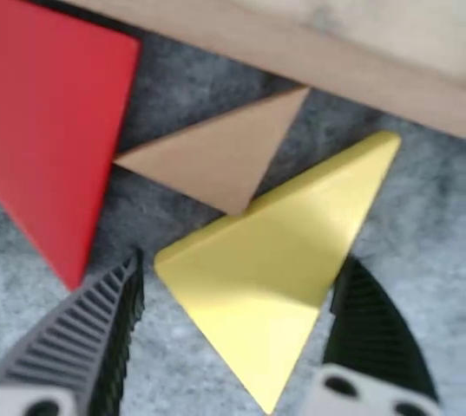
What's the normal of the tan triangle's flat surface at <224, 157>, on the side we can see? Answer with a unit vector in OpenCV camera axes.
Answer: (0.10, 0.43, -0.90)
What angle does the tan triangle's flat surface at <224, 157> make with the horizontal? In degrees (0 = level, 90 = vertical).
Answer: 1 degree
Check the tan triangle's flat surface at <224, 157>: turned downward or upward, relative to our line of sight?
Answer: down
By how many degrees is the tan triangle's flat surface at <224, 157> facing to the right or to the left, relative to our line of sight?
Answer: 5 degrees right
